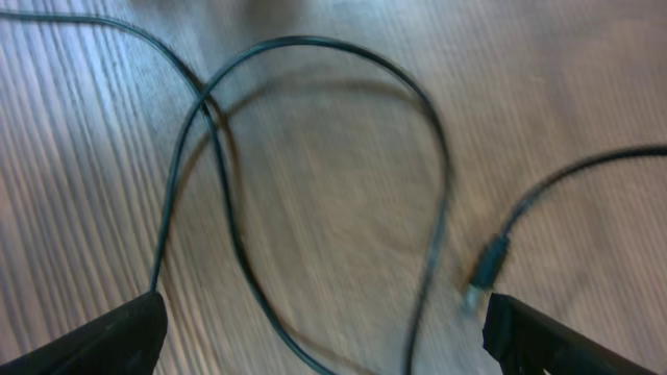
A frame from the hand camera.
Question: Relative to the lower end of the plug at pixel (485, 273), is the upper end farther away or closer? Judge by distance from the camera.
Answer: closer

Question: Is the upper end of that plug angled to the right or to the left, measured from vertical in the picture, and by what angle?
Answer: right by 27°

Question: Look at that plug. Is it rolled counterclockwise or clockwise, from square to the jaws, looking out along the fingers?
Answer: CW

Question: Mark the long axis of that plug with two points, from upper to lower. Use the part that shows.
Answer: (505, 234) and (464, 312)

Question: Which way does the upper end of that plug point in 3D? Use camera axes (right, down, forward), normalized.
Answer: [0.39, -0.91, -0.14]

